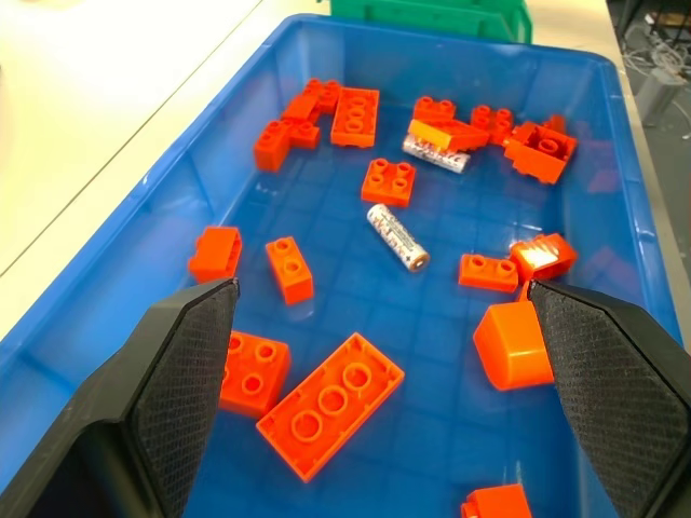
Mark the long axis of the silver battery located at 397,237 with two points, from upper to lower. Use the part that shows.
371,207 and 423,267
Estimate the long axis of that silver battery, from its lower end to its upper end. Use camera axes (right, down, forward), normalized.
[-0.49, -0.68, 0.55]
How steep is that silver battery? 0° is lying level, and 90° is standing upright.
0 degrees
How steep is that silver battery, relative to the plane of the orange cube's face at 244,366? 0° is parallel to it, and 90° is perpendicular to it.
6 degrees
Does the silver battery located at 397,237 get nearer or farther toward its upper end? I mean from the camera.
farther
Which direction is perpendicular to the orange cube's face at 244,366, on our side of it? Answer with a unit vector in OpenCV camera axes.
[-0.04, -0.51, -0.86]
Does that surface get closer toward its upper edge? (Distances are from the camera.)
nope
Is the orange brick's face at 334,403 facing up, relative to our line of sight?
yep
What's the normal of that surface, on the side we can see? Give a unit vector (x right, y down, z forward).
[0.06, -0.60, -0.80]
